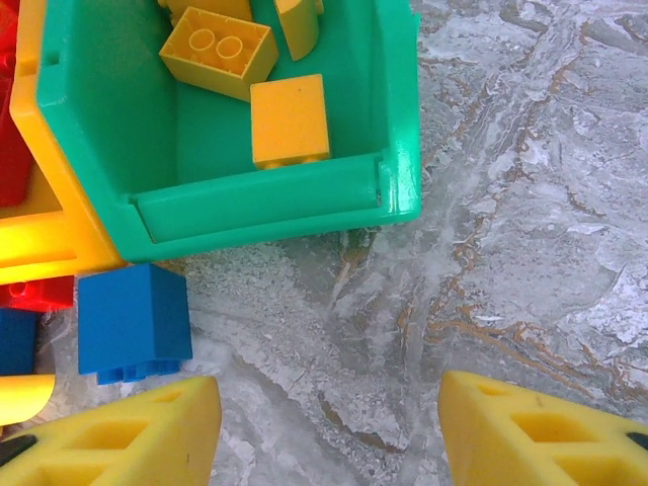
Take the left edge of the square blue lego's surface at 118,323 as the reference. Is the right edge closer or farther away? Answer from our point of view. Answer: Closer.
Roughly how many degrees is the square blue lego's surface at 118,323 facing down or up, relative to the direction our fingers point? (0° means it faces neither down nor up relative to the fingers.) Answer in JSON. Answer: {"direction": "up", "degrees": 41}
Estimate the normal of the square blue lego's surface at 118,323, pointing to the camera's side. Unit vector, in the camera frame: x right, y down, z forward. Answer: [-0.12, -0.27, -0.95]
